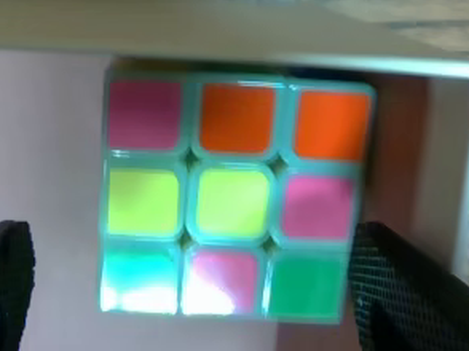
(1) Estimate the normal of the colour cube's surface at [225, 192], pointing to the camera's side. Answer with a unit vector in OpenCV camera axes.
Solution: x=0.09, y=0.42, z=-0.90
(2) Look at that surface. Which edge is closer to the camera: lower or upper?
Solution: Upper
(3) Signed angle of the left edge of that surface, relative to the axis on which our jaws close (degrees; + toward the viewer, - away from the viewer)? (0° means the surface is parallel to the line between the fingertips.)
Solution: 0
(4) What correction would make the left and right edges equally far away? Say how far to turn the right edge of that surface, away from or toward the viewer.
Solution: Turn it 5° toward the viewer
